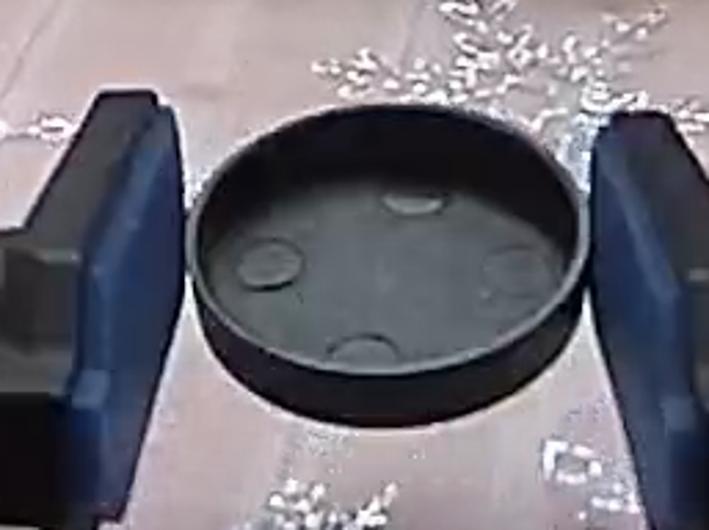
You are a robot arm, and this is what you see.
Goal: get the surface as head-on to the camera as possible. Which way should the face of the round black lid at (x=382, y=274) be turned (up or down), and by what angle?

Turn it down by 43°

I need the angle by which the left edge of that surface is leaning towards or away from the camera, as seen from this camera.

Away by 2°

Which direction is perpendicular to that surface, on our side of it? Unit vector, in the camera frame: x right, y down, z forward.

[-0.04, -0.69, -0.73]

